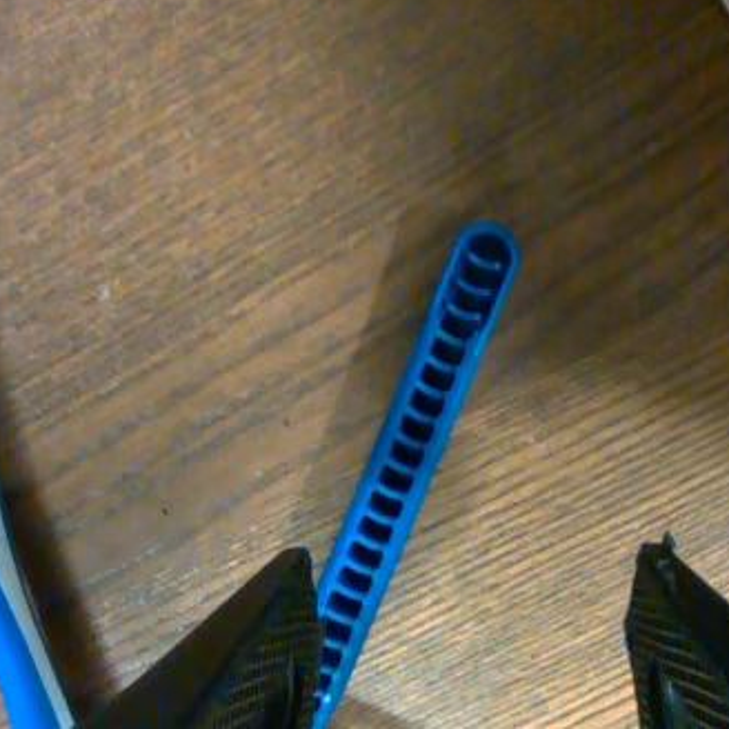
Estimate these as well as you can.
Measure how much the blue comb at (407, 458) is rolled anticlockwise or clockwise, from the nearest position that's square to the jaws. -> 22° clockwise.
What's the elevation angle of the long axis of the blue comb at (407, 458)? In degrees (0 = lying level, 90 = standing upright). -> 3°.
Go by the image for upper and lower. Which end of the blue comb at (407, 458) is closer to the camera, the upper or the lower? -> Upper.
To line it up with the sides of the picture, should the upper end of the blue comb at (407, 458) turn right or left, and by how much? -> Turn it 21° left.
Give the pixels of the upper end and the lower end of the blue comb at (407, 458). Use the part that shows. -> (498, 226) and (303, 722)
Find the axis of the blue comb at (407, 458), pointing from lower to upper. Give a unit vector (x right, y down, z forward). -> x=0.35, y=-0.92, z=-0.18
